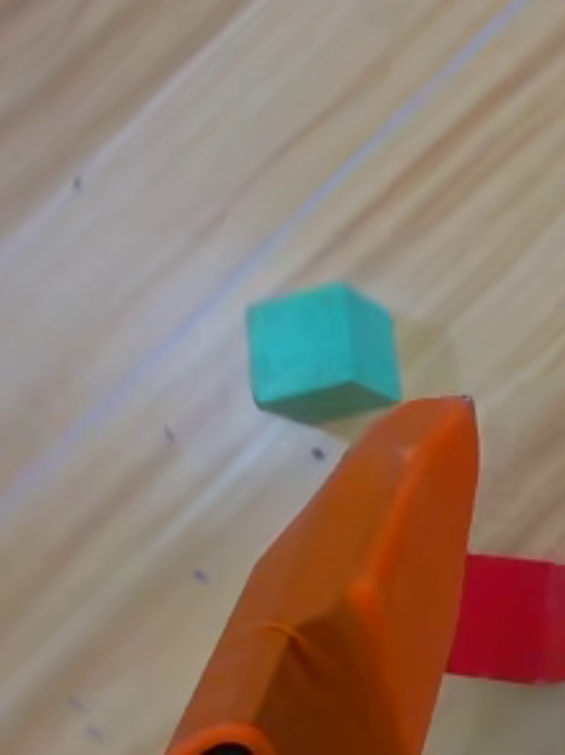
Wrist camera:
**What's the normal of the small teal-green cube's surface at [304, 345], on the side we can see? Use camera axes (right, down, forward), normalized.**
x=-0.51, y=-0.23, z=-0.83

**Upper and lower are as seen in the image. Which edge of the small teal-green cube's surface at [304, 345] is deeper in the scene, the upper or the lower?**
The upper edge.

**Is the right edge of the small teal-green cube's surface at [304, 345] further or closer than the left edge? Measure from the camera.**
Closer.

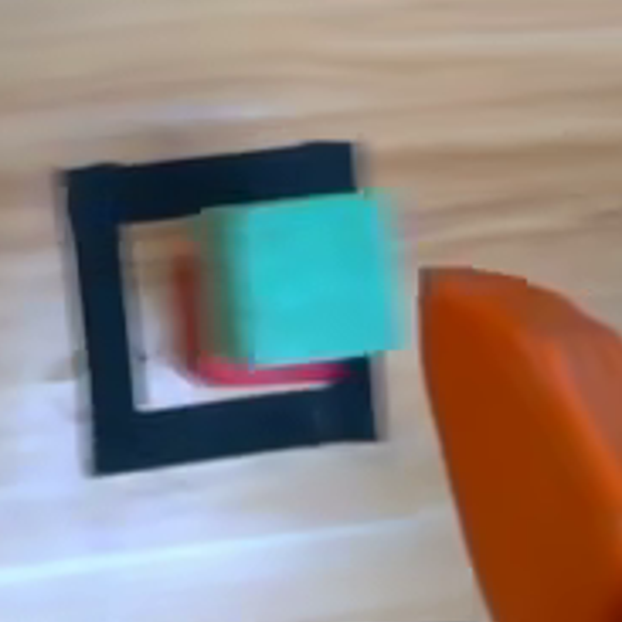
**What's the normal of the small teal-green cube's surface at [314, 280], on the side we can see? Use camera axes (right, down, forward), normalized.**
x=0.29, y=0.06, z=-0.96

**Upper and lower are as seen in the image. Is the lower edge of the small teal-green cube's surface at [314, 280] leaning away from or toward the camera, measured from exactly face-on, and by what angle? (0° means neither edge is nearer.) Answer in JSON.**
{"direction": "away", "degrees": 2}

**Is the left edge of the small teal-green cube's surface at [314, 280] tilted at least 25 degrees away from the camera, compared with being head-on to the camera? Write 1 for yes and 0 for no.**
0

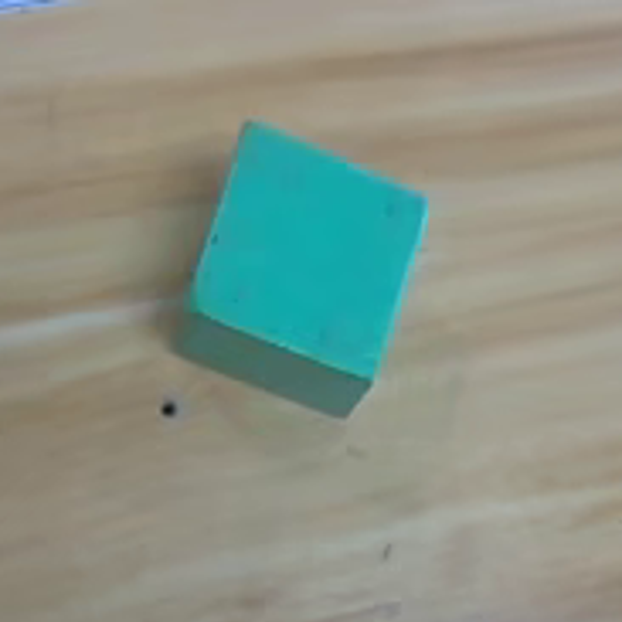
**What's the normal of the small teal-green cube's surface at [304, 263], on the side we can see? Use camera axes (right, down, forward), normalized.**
x=0.12, y=-0.25, z=-0.96

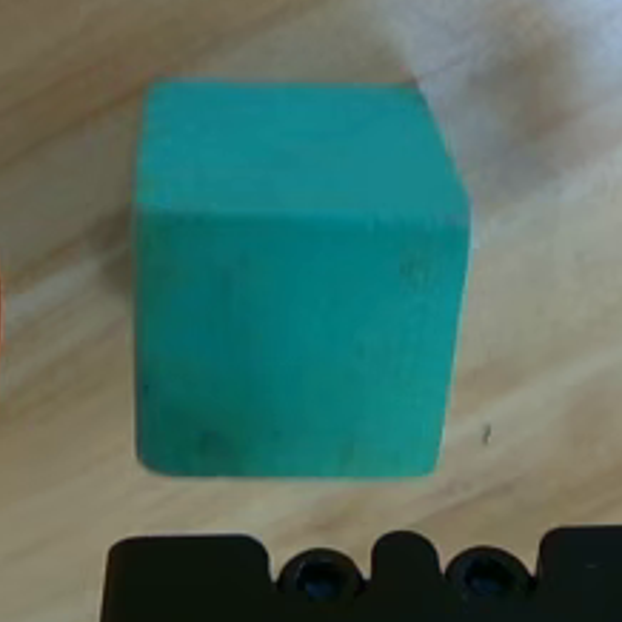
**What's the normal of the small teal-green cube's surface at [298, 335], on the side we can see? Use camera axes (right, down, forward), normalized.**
x=0.08, y=0.54, z=-0.84

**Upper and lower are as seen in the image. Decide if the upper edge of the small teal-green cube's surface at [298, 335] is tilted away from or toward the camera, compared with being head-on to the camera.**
Toward.

